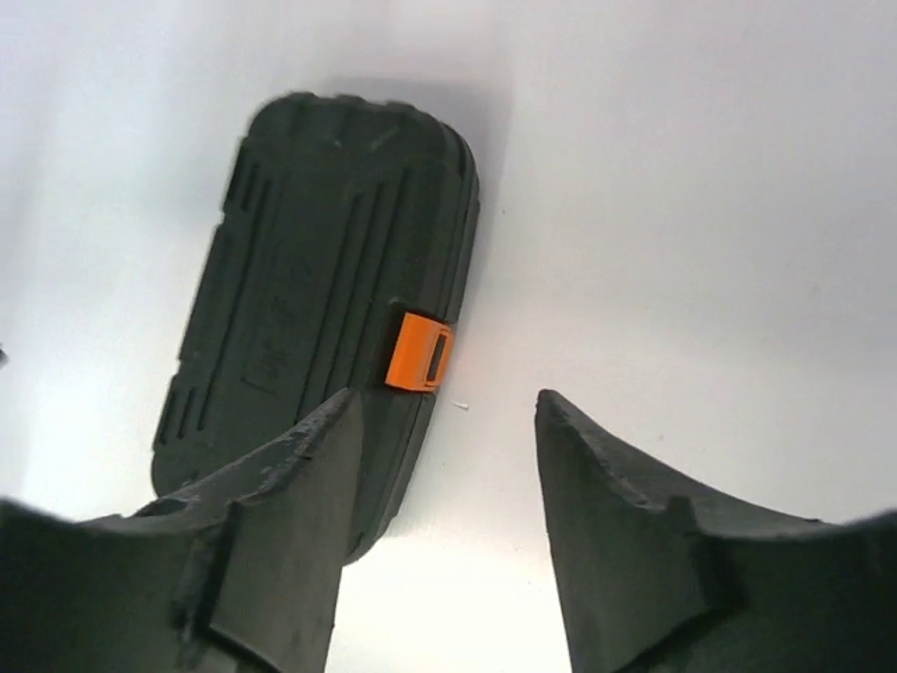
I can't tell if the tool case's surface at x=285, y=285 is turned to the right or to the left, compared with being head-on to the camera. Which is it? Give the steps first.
Normal (right, down, forward): [-0.37, -0.10, -0.93]
Result: left
